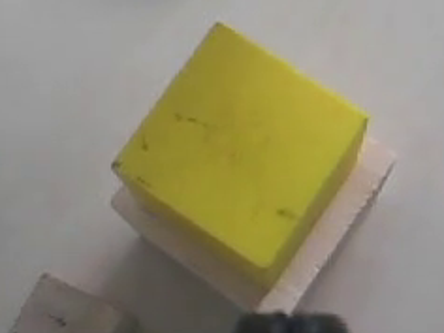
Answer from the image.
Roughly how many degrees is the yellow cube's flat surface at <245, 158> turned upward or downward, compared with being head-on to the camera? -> 13 degrees upward
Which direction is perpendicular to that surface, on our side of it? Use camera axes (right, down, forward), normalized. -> [-0.08, -0.22, -0.97]
